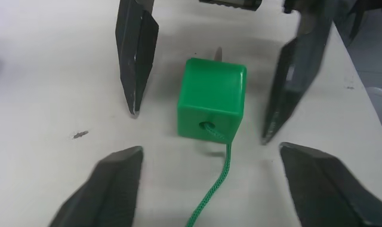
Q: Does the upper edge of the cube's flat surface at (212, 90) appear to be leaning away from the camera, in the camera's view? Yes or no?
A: Yes.
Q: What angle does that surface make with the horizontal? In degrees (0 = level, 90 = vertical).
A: 2°.
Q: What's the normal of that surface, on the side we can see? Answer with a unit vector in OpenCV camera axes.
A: (0.03, -0.52, -0.85)
